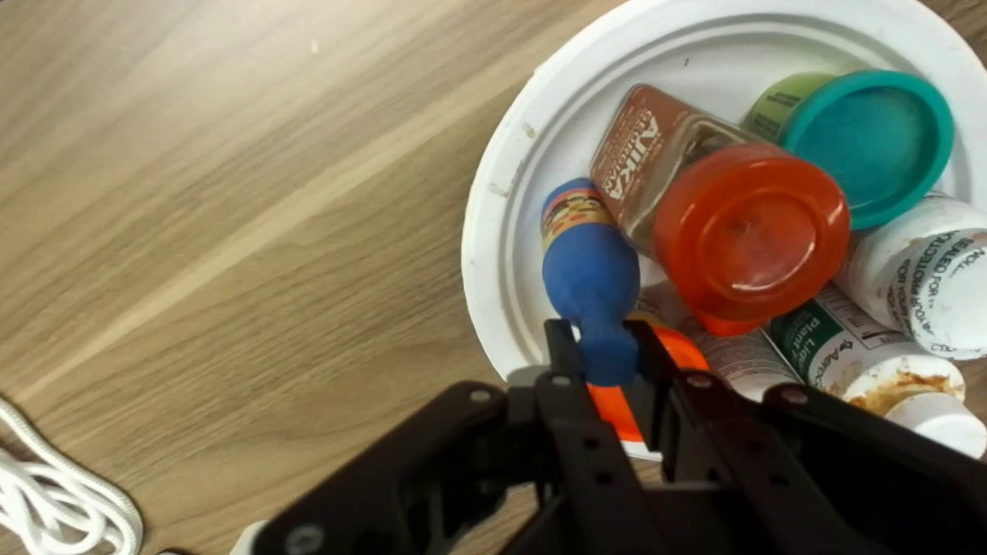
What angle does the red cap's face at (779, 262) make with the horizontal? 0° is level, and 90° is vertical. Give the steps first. Normal (right, down, forward): (-0.05, 0.38, -0.93)
Up: (-0.03, 0.42, -0.91)
Result: 3 degrees
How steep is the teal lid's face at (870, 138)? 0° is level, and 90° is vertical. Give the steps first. Normal (right, down, forward): (-0.04, 0.41, -0.91)
Up: (-0.03, 0.42, -0.91)
Result: 1 degree
